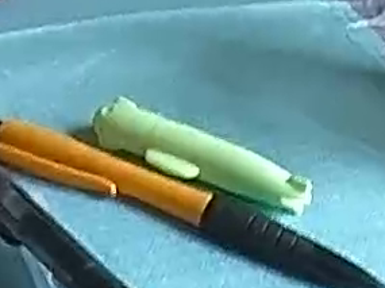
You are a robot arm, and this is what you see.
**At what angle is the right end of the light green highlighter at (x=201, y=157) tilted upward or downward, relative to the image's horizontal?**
22° down

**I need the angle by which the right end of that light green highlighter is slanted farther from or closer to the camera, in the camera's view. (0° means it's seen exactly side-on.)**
12° closer

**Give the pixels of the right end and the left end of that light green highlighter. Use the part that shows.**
(x=307, y=201) and (x=93, y=117)

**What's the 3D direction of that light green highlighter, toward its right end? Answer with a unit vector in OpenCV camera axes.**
(0.90, 0.36, -0.22)

